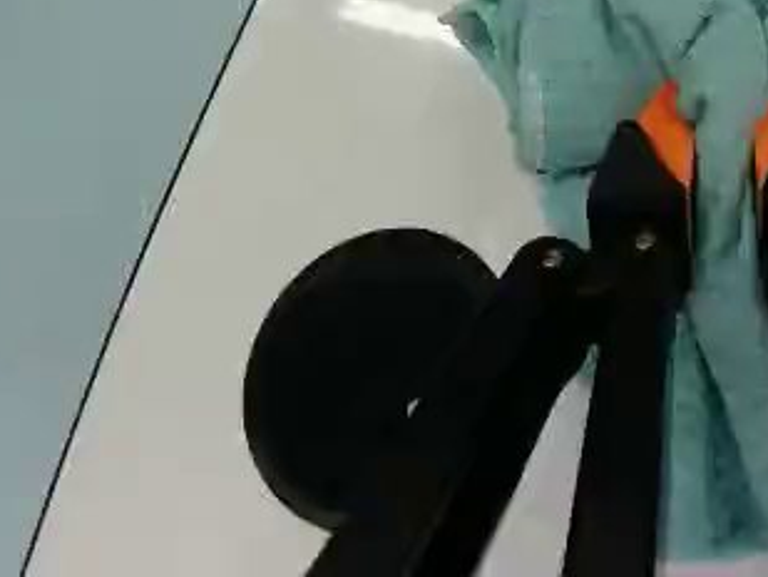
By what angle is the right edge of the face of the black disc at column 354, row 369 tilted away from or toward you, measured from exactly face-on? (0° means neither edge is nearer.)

toward by 29°

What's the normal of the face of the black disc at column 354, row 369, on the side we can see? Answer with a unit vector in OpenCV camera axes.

[-0.45, 0.06, -0.89]

